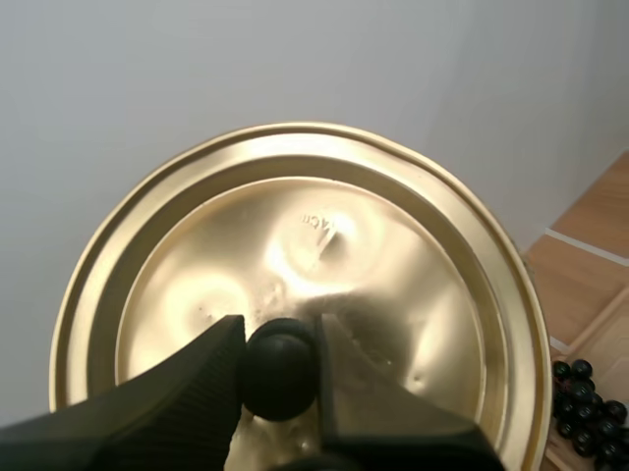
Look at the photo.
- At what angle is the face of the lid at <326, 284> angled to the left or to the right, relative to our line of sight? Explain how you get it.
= Normal (right, down, forward): (-0.10, -0.10, -0.99)
Result: to the left by 4 degrees
